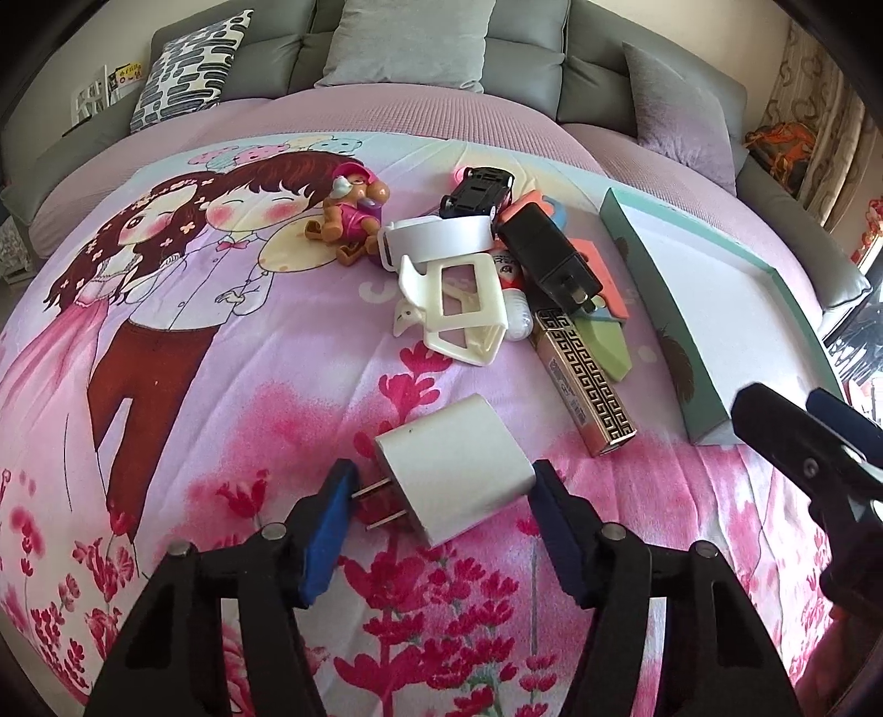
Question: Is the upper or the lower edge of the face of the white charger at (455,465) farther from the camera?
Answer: The upper edge

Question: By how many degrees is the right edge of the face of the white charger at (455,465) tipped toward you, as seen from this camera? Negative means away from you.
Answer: -8

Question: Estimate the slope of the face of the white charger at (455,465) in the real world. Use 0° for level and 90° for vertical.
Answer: 3°

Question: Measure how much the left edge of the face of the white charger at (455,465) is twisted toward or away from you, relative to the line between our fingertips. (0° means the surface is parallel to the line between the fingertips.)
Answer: Toward me by 4°

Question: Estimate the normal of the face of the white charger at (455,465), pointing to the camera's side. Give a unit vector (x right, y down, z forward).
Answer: [0.09, -0.63, -0.77]

